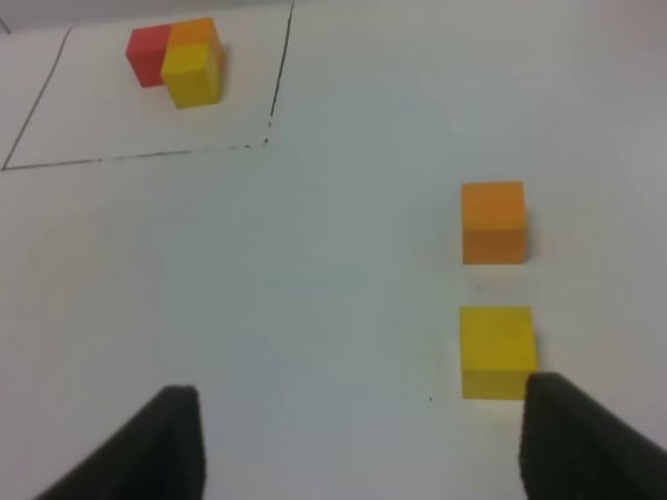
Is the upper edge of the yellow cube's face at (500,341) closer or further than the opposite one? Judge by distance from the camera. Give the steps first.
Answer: Normal (right, down, forward): (-0.16, -0.59, -0.79)
Result: Further
